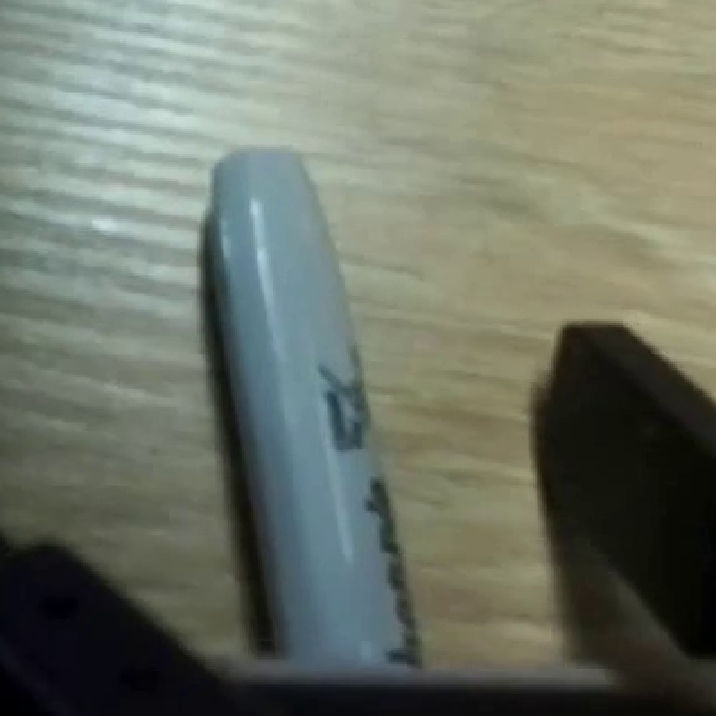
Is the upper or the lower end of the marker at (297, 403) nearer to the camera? the lower end
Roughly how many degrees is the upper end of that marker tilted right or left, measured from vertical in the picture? 11° left
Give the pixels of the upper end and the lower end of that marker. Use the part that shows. (248, 149) and (349, 671)
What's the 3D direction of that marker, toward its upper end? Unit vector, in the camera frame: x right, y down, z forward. x=-0.19, y=-0.95, z=0.26
